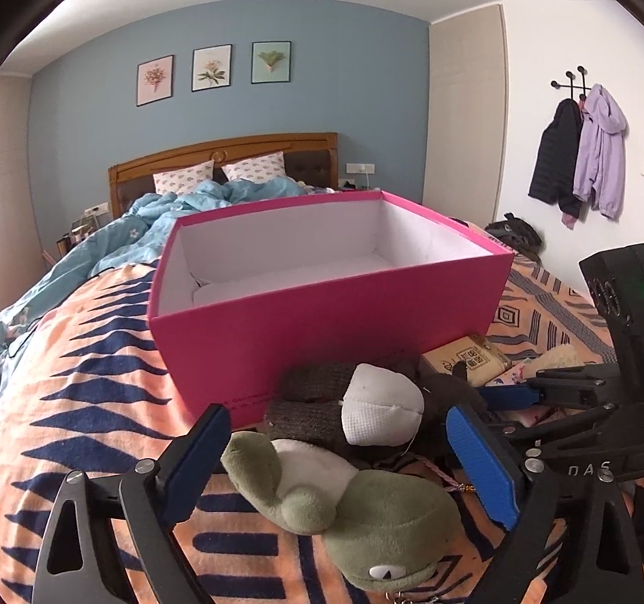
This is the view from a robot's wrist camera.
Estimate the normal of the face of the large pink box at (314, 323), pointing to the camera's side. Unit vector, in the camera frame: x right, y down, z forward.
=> (0.36, 0.50, -0.79)
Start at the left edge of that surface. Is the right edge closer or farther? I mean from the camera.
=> farther
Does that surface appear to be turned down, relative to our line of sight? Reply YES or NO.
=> YES
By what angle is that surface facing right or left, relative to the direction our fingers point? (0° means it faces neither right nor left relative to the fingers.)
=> 25° right
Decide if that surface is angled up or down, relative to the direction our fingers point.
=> down
